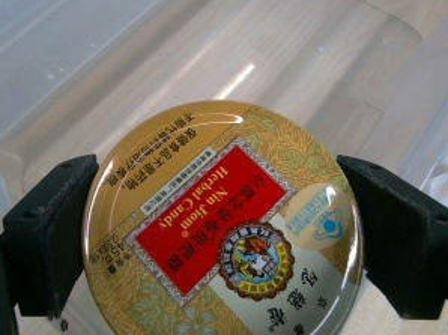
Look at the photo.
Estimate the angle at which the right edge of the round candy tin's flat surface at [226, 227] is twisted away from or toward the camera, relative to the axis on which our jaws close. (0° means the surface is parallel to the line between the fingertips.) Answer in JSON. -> {"direction": "away", "degrees": 1}
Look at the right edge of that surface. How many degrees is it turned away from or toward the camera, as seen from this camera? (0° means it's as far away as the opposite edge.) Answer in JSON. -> {"direction": "away", "degrees": 7}
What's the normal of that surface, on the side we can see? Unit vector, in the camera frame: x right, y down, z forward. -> [0.12, -0.26, -0.96]
